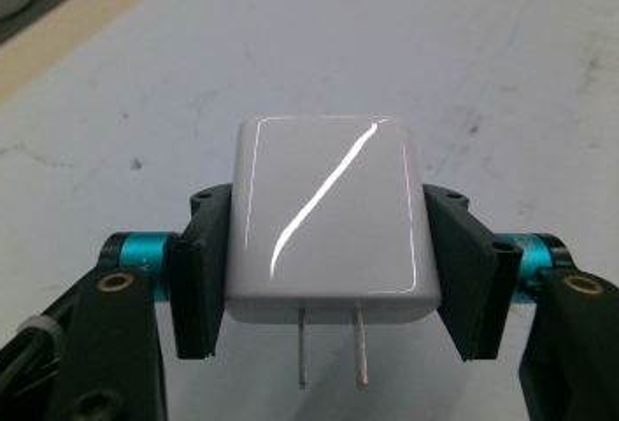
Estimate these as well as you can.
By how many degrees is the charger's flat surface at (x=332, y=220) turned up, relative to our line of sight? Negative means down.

28

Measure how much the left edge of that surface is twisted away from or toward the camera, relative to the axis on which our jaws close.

away from the camera by 1 deg

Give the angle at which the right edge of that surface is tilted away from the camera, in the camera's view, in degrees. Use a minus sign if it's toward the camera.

5

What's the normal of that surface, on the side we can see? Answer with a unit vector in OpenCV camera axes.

(0.03, -0.48, -0.88)

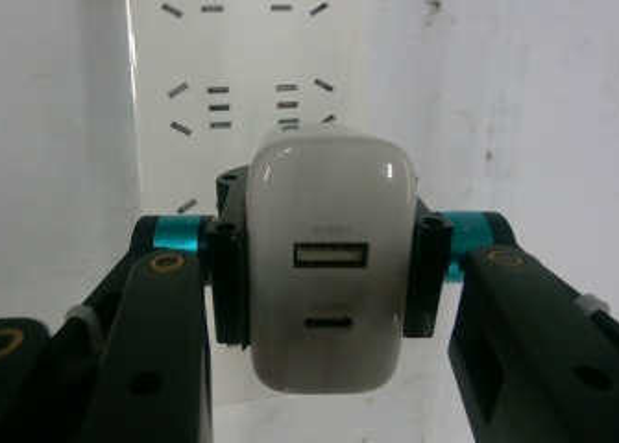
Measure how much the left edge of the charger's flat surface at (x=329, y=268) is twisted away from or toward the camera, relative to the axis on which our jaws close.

away from the camera by 2 deg

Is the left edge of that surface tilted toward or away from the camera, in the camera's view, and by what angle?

toward the camera by 6 deg

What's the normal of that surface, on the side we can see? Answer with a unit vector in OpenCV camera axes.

(0.05, 0.28, -0.96)

